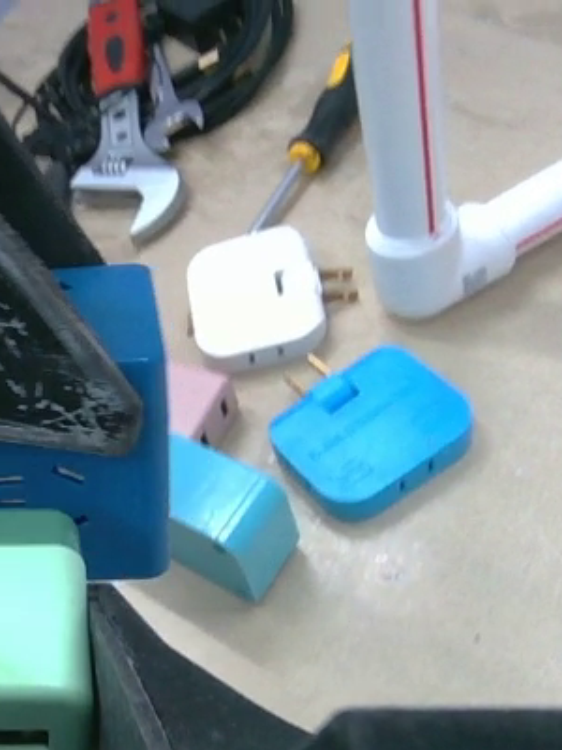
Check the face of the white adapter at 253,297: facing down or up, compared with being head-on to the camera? Up
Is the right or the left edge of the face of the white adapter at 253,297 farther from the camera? The left edge
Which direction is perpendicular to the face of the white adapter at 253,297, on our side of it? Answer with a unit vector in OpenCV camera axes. (-0.14, -0.52, -0.85)
